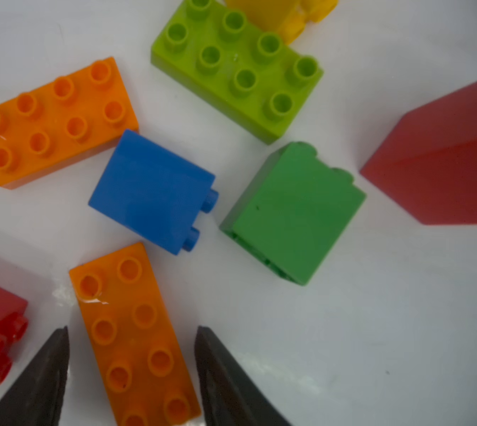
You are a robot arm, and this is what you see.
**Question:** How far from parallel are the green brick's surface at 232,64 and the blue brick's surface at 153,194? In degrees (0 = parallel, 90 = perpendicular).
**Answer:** 3°.

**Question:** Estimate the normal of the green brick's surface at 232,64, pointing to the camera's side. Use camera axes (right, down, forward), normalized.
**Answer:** x=0.31, y=-0.02, z=-0.95

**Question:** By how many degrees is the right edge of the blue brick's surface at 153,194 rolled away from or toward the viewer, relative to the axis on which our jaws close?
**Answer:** 3° toward.

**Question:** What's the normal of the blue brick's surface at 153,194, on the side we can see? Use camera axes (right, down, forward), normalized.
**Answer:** x=0.36, y=-0.01, z=-0.93

